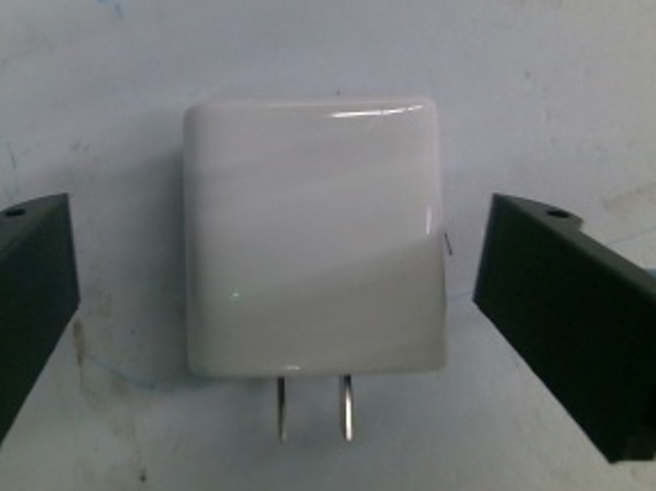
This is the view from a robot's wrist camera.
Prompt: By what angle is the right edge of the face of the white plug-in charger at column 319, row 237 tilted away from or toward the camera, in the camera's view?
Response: 8° away.

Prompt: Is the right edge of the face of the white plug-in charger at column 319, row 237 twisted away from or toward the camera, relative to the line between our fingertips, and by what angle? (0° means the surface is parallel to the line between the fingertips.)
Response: 2° toward.

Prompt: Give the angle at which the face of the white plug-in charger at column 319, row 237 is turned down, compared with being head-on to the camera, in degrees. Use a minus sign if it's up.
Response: 2

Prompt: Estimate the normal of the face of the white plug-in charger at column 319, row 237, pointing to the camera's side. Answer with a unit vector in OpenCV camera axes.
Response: (0.15, 0.05, -0.99)

